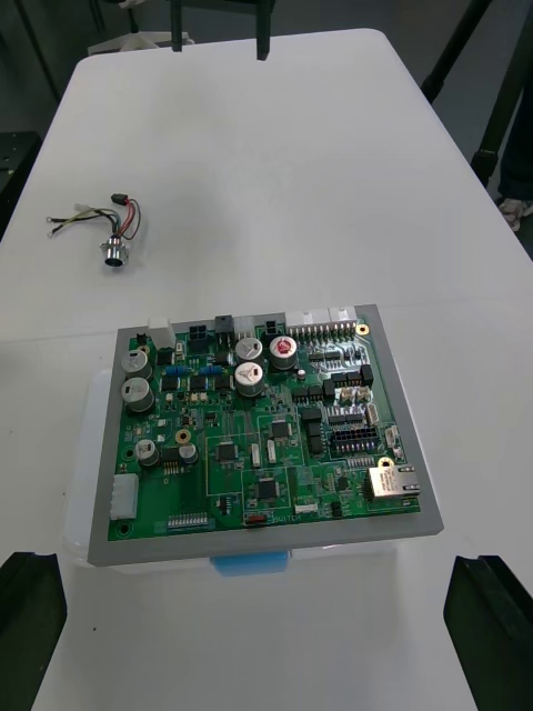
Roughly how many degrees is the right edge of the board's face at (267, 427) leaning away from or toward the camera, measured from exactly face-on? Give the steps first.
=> Normal (right, down, forward): x=-0.05, y=-0.56, z=-0.83
Result: Toward the camera by 3 deg.
